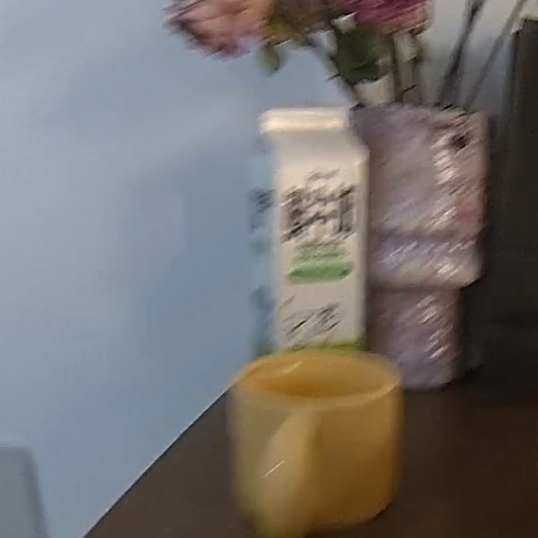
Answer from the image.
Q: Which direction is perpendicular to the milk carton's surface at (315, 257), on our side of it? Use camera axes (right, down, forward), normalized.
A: [0.30, 0.15, -0.94]
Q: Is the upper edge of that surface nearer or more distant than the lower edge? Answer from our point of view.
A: Nearer
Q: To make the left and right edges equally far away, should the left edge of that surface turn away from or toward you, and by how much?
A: Turn it away from me by 21°
